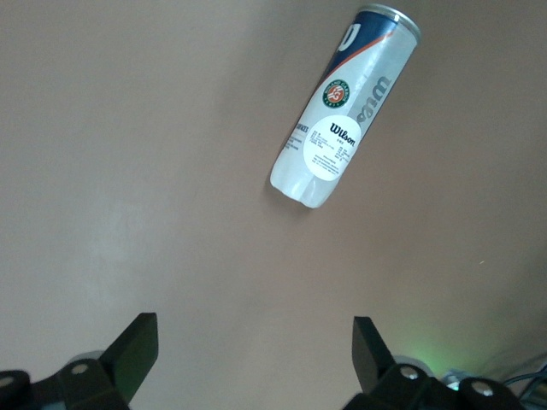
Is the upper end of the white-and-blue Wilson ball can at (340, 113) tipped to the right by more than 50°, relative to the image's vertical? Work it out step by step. Ends: upper (399, 11); lower (290, 198)
Result: No
